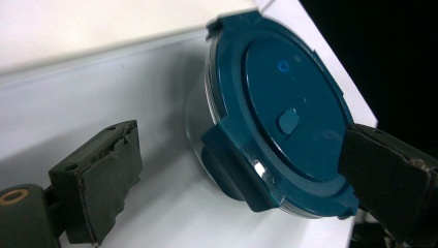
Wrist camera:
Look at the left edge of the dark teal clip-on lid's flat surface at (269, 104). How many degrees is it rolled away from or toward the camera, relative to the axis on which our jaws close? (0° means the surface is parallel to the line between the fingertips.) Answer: 34 degrees toward.
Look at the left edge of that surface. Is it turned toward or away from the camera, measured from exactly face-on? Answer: Toward.
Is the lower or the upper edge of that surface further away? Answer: Upper.
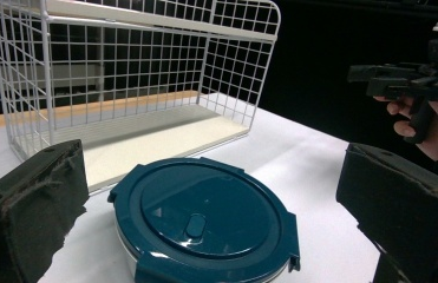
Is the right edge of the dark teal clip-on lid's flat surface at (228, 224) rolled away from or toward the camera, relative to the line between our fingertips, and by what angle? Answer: 9 degrees away.
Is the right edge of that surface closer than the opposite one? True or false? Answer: False.
